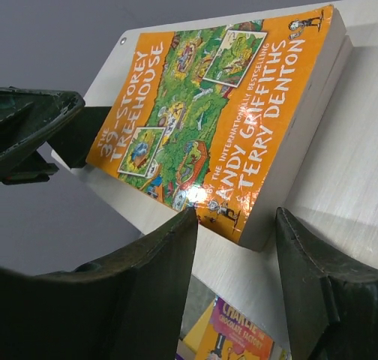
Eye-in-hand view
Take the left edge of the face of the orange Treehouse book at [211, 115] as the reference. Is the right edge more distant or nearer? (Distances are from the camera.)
nearer
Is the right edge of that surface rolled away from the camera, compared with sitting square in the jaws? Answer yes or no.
no
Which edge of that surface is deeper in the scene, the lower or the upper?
the upper edge
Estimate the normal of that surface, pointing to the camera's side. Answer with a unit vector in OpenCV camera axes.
x=-0.71, y=-0.33, z=-0.62
